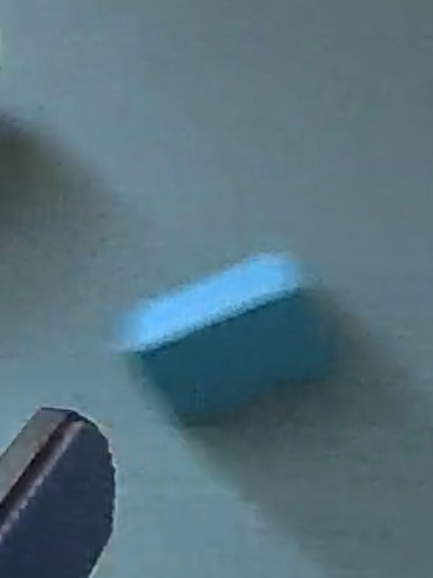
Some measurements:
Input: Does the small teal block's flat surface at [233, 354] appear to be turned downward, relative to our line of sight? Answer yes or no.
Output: yes
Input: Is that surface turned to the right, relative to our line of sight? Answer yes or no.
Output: yes
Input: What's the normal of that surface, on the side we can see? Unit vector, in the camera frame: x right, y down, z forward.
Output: (0.27, 0.73, -0.62)
